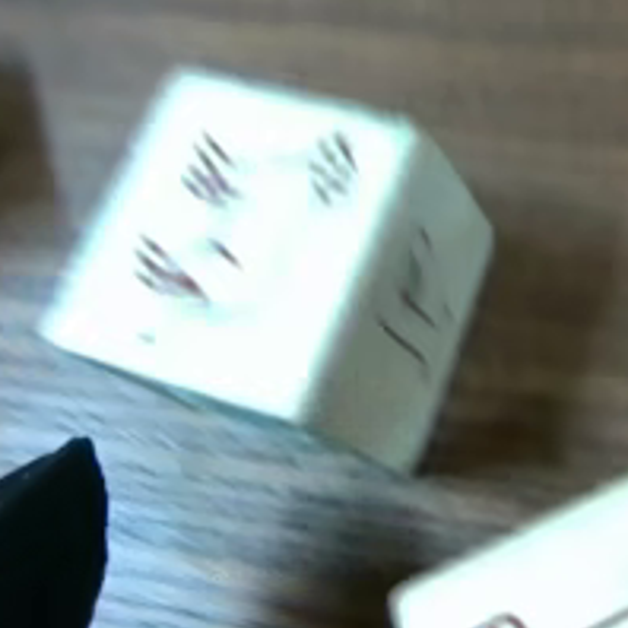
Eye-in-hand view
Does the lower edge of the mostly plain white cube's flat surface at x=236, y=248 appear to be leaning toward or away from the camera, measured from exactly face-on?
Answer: Toward.
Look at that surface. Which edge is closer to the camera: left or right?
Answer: The right edge.
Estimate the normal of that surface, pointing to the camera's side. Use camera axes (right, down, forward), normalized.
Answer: x=-0.40, y=-0.21, z=-0.89
